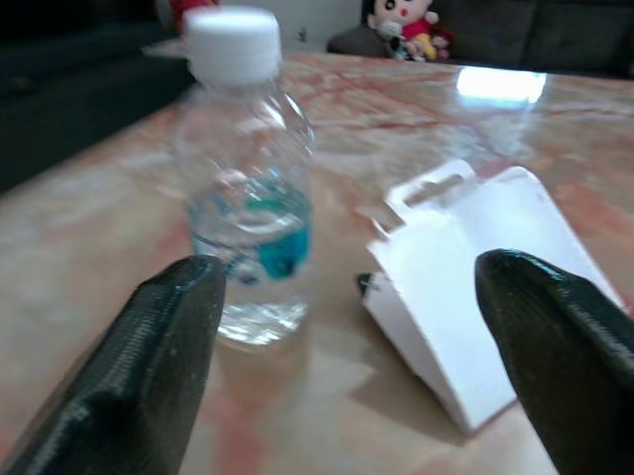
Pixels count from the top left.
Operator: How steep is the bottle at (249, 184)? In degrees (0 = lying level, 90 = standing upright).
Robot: 81°.
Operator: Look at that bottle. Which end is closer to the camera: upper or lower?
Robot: The upper end.
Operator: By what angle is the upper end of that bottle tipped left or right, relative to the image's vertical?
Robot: 10° left.
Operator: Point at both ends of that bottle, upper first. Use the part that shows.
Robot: (219, 6) and (276, 341)
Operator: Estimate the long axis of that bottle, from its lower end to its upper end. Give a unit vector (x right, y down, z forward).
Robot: [-0.08, -0.87, -0.48]
